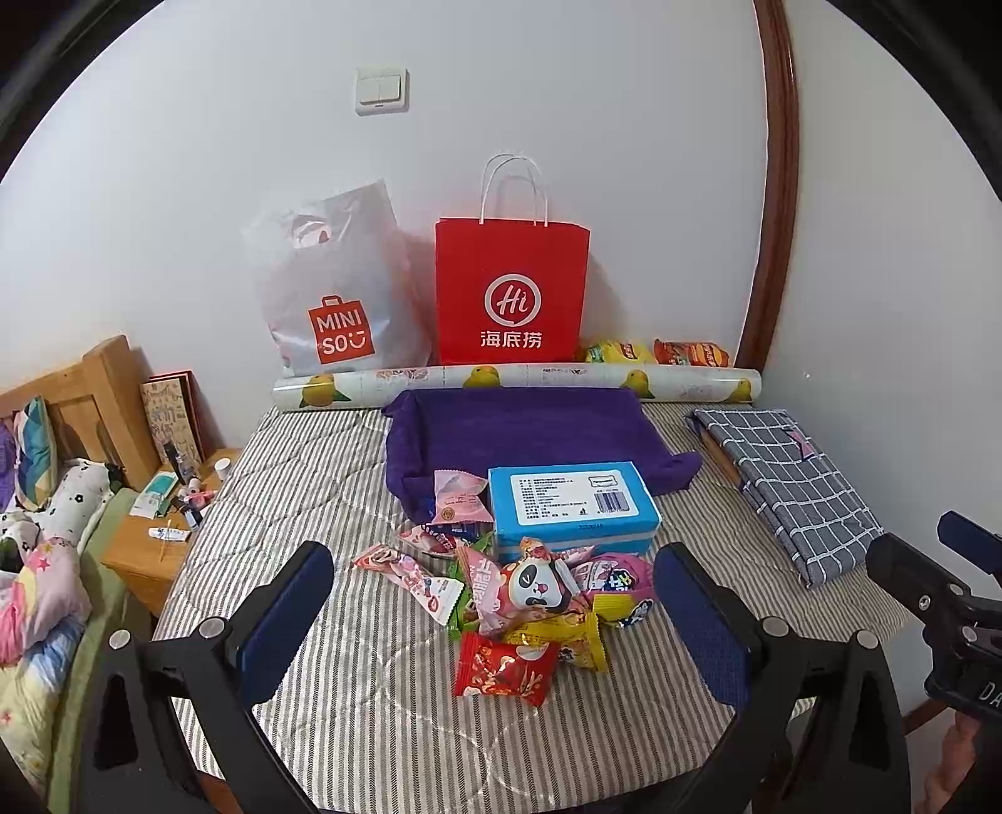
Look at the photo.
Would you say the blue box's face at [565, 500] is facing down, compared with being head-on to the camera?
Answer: no
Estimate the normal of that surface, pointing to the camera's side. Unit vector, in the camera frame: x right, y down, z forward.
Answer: [0.04, -0.84, -0.54]
